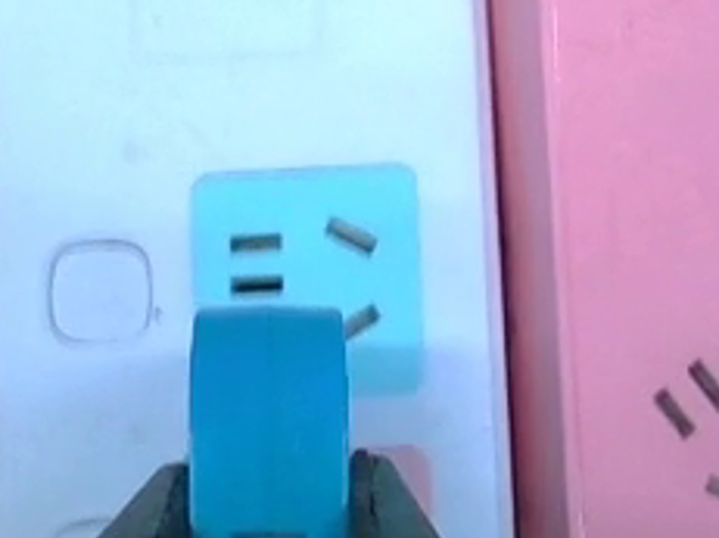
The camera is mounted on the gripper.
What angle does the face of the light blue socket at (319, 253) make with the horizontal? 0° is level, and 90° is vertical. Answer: 1°
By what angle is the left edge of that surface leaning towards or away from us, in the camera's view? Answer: 3° away from us
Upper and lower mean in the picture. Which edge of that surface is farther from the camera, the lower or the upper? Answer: the upper edge
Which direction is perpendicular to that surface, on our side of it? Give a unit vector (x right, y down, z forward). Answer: x=-0.01, y=-0.17, z=-0.99
